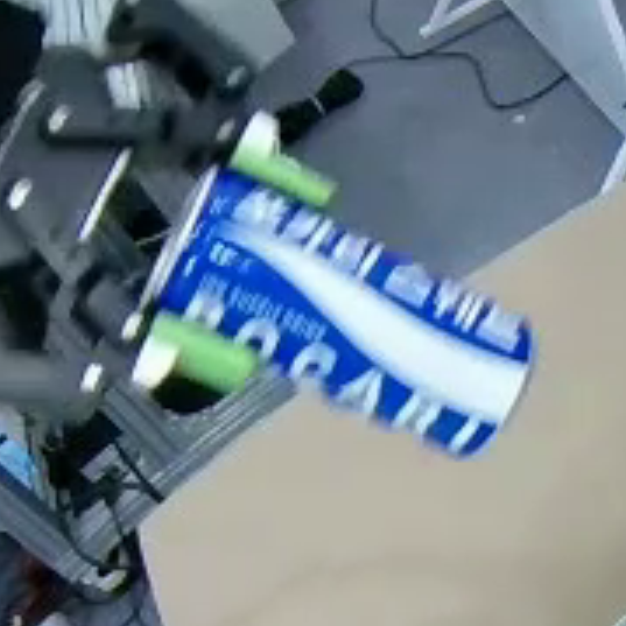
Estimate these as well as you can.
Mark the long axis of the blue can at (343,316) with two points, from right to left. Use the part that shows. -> (513,404) and (175,230)
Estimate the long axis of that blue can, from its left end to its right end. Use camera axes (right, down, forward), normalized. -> [0.86, 0.44, 0.24]
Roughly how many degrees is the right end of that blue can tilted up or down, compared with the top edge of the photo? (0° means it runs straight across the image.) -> 27 degrees down
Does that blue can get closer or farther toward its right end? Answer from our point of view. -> Farther
